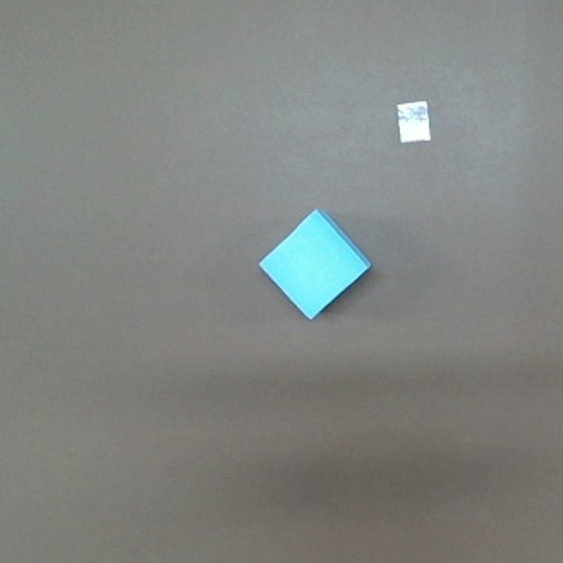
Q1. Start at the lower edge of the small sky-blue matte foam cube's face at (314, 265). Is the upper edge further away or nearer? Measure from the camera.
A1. nearer

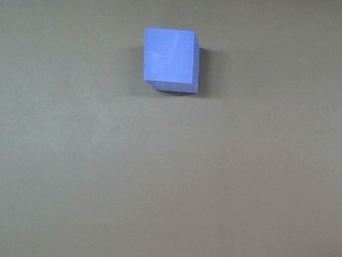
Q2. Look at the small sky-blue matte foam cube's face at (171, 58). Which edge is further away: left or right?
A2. left

